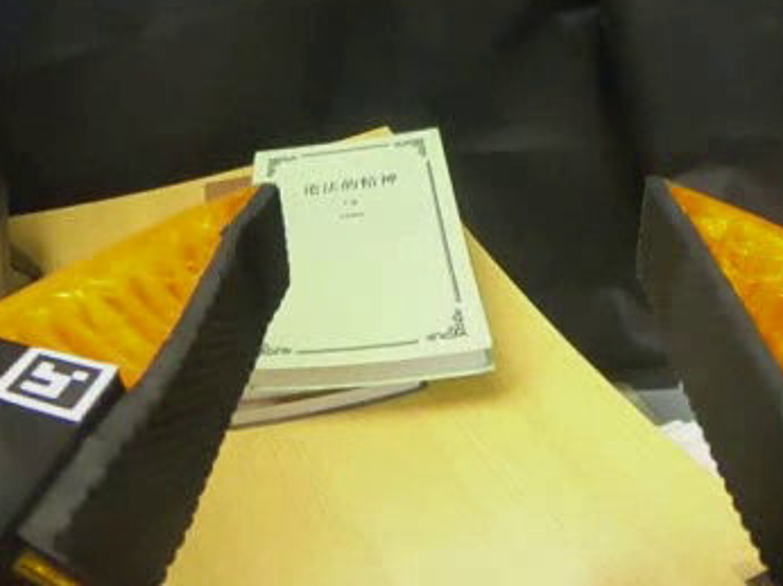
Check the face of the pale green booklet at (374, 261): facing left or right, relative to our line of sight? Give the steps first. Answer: Normal (right, down, forward): x=-0.25, y=-0.50, z=-0.83
Result: Left
